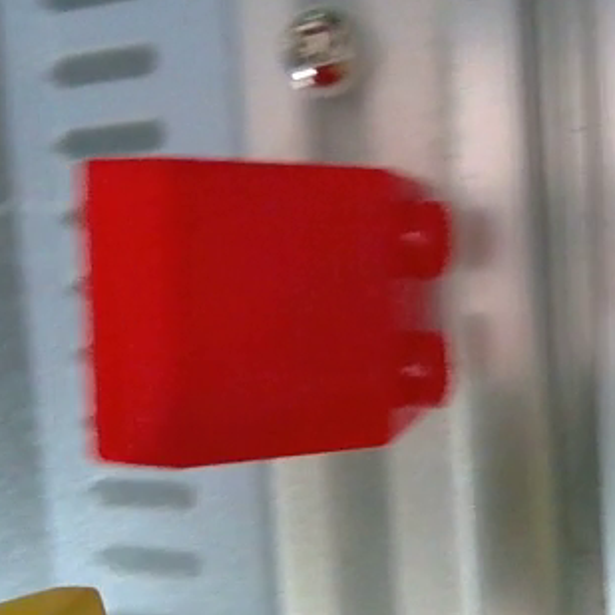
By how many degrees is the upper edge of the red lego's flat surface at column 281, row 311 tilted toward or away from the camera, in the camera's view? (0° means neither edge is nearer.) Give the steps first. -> Normal (right, down, forward): x=0.41, y=0.03, z=-0.91
Result: 2 deg toward.
